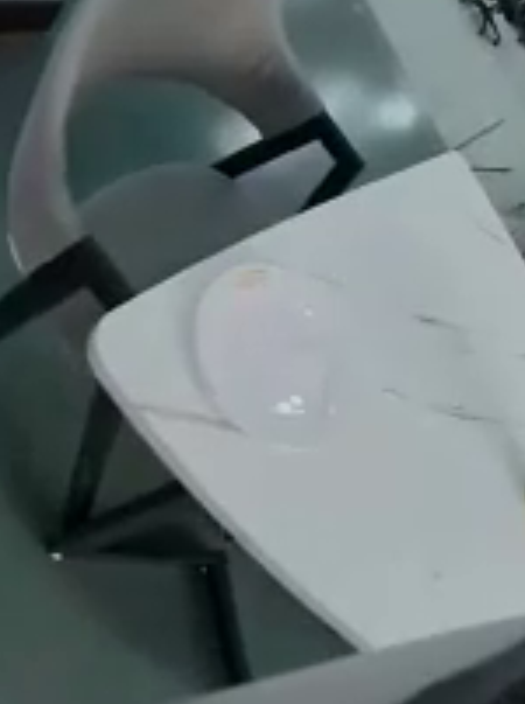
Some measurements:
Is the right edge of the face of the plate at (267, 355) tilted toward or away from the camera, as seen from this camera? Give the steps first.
Normal (right, down, forward): (0.57, -0.37, -0.73)
Result: Away from the camera.
